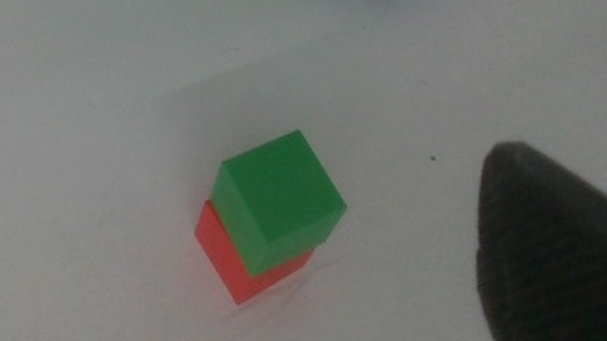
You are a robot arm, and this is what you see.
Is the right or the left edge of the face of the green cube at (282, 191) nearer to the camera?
The left edge
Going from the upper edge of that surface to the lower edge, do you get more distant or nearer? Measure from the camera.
Nearer
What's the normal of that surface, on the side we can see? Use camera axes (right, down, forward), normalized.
[0.23, -0.39, -0.89]
